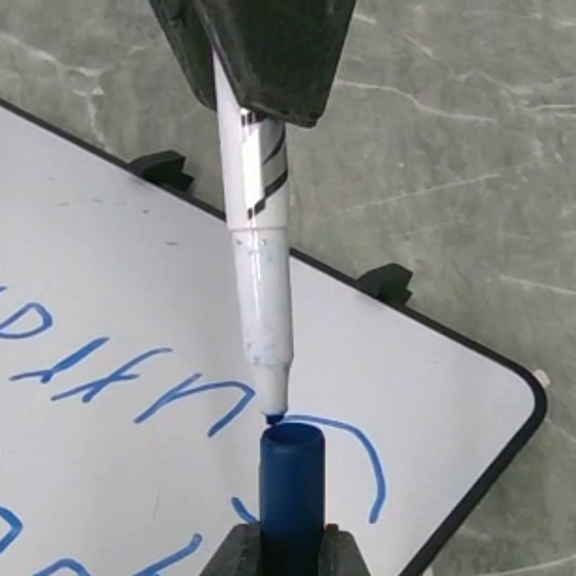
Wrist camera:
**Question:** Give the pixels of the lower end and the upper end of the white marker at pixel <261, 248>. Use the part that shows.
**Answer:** <277, 421> and <242, 57>

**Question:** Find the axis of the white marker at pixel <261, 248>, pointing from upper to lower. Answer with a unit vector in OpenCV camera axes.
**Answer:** (0.08, 0.99, 0.12)

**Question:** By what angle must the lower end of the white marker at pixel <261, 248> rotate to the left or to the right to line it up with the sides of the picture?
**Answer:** turn it to the left by 5°

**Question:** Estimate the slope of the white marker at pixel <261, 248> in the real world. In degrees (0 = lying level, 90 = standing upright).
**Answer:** 35°

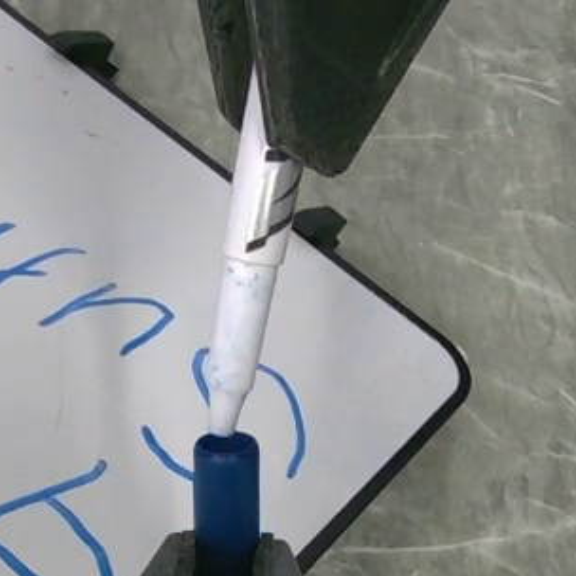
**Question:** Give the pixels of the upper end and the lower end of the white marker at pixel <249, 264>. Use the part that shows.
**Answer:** <278, 77> and <223, 435>

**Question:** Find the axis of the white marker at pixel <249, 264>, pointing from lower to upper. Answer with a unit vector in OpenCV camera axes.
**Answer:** (0.17, -0.96, -0.23)

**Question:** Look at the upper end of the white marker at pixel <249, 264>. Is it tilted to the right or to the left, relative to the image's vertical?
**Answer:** to the right

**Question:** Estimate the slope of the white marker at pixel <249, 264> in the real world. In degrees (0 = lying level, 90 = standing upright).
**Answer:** 38°

